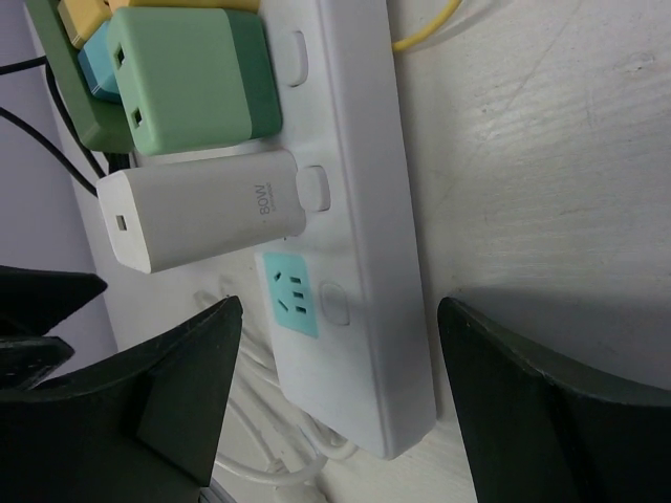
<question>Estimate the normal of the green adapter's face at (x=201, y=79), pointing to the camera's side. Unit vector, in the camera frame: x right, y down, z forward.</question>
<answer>(0.52, 0.06, -0.85)</answer>
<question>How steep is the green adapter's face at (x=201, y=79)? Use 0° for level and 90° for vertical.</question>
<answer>82°</answer>
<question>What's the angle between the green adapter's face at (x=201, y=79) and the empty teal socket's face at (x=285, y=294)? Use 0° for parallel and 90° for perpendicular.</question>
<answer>82°</answer>
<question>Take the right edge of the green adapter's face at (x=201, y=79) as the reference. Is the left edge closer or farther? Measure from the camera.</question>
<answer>closer</answer>
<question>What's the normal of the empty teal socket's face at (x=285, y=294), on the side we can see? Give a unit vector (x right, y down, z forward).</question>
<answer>(-0.76, 0.23, -0.60)</answer>
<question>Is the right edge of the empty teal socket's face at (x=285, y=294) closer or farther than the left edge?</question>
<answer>closer</answer>
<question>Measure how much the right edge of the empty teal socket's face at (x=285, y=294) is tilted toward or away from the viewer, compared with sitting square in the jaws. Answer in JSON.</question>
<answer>{"direction": "toward", "degrees": 49}</answer>
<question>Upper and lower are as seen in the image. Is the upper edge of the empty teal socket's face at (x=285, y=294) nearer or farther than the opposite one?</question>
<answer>nearer</answer>
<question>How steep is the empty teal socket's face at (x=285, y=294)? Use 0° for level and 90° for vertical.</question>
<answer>1°</answer>
